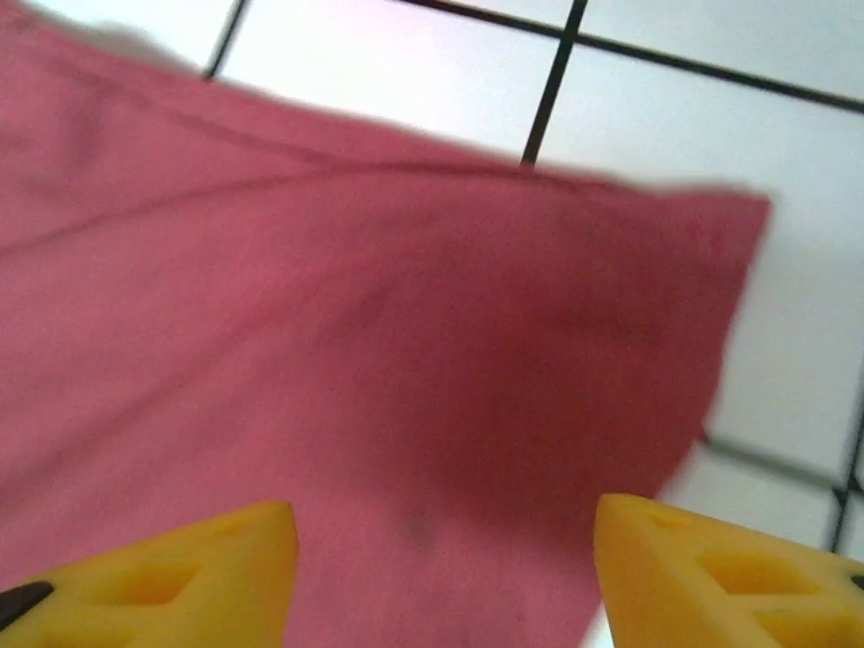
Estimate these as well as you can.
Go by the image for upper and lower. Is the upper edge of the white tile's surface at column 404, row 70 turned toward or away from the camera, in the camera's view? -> Away from the camera
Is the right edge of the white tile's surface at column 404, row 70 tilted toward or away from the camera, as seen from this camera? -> Toward the camera
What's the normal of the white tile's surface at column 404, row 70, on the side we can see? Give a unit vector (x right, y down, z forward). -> x=-0.08, y=-0.15, z=-0.99
